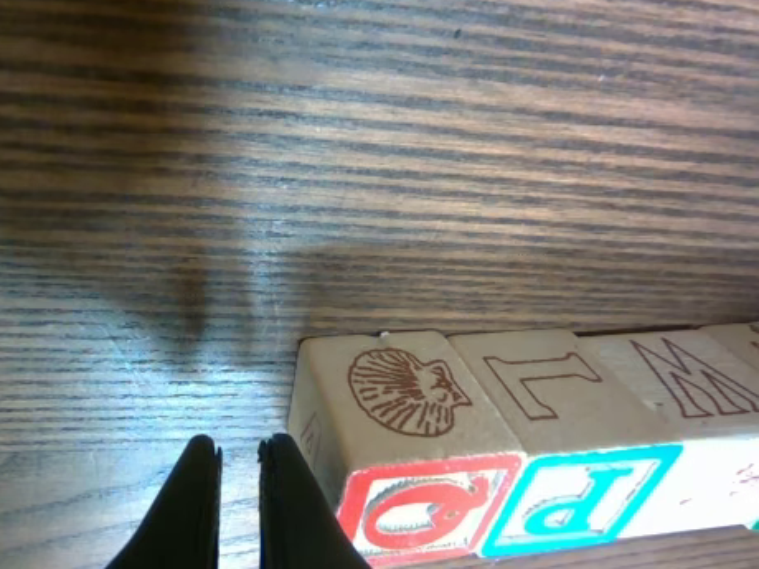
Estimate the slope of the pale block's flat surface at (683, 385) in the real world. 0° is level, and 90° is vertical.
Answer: 89 degrees
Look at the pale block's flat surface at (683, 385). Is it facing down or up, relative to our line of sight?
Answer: up
